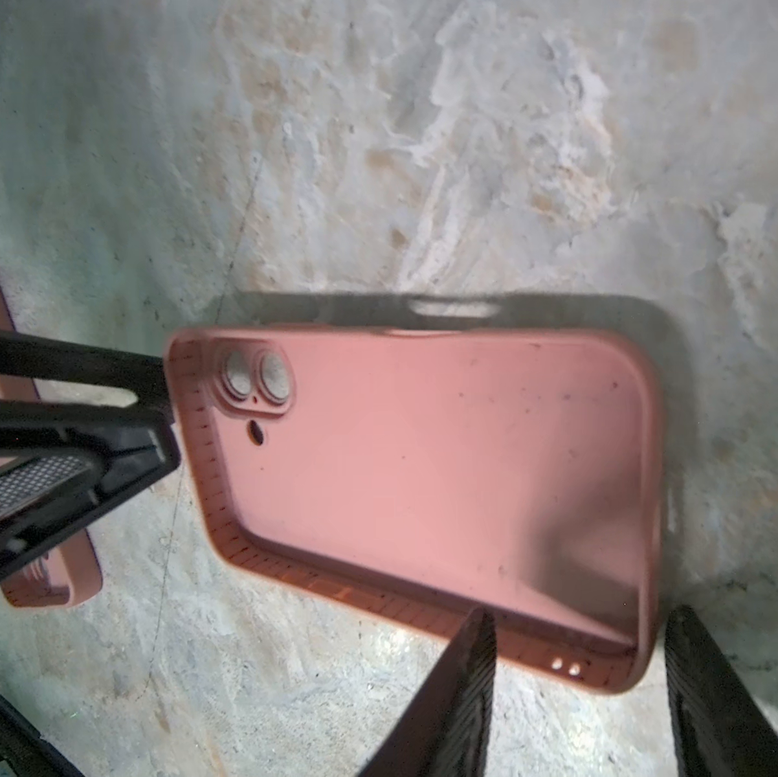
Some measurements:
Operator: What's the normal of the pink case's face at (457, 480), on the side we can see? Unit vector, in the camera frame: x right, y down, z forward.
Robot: x=-0.70, y=0.21, z=-0.68
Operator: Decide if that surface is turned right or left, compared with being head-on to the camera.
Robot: Left.
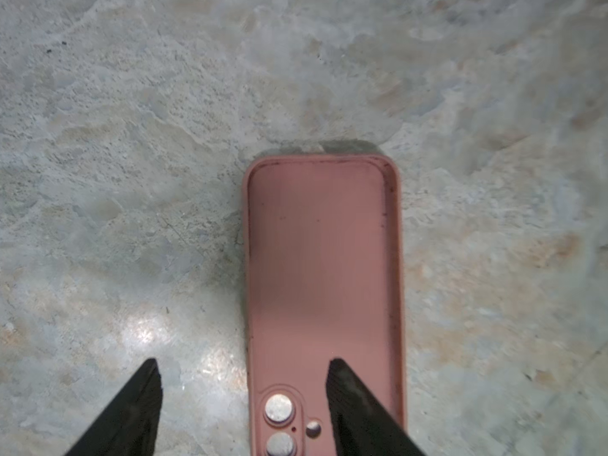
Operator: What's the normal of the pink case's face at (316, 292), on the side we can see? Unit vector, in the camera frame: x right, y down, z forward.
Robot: x=0.20, y=0.07, z=-0.98
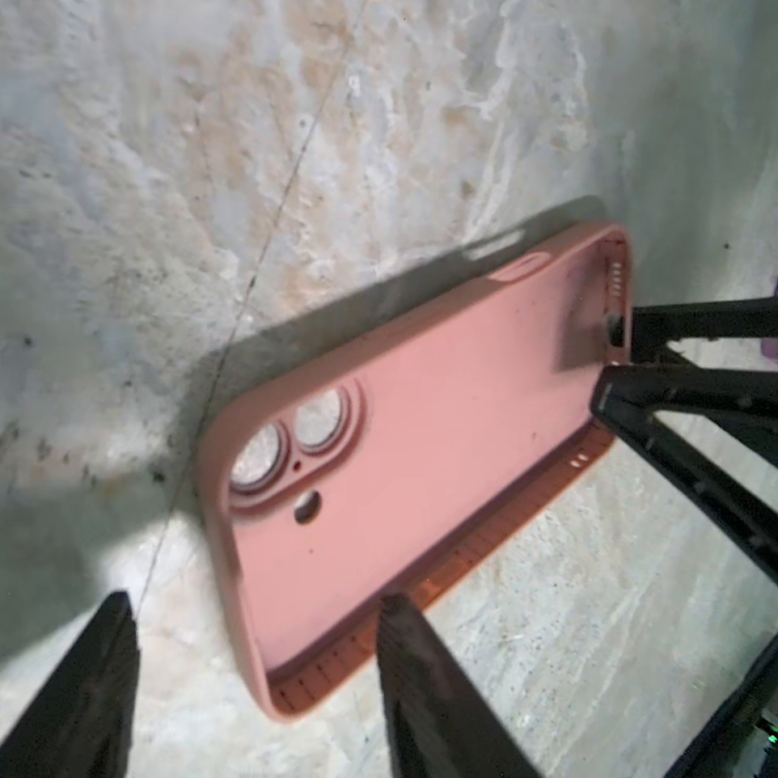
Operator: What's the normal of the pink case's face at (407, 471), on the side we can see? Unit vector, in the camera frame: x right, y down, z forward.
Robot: x=0.71, y=0.29, z=-0.64
